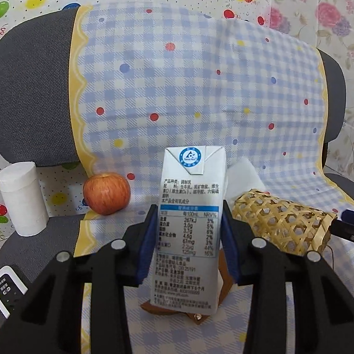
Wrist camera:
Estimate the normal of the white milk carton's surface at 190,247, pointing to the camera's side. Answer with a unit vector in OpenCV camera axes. x=-0.28, y=-0.25, z=-0.93
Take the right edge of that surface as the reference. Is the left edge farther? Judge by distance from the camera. yep
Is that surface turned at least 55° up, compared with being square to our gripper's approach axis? nope
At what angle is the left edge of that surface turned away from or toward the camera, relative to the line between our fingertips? 14° away from the camera
